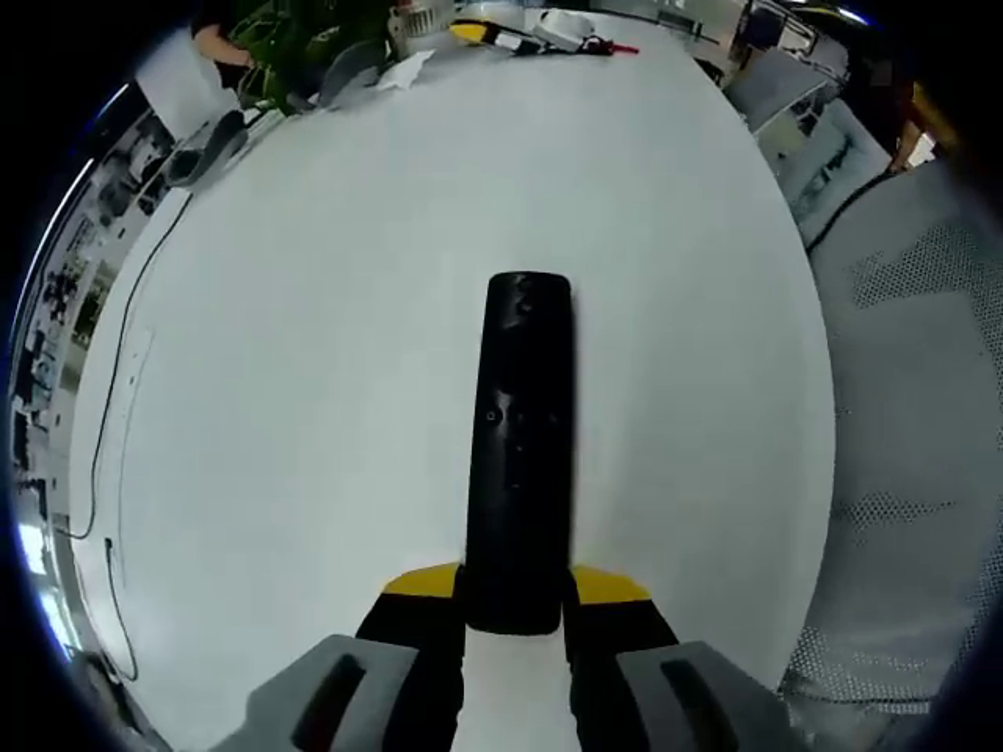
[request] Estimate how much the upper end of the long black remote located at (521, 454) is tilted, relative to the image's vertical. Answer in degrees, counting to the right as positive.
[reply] 4
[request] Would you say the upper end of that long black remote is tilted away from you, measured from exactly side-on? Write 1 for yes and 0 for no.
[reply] 1
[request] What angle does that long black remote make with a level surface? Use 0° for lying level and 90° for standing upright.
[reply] 2°.
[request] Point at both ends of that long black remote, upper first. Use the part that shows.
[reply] (535, 272) and (506, 634)
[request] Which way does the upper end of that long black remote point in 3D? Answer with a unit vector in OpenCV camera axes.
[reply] x=0.09, y=-0.93, z=0.35
